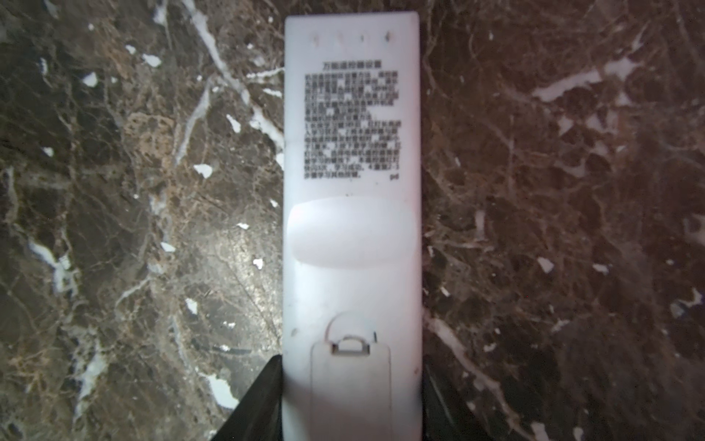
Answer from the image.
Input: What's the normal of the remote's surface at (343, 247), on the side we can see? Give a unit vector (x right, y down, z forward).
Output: (-0.03, -0.06, -1.00)
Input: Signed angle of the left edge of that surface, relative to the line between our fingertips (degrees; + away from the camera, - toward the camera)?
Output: 3
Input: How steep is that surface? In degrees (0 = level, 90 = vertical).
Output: 2°
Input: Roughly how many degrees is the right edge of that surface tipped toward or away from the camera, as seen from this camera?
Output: Toward by 4°
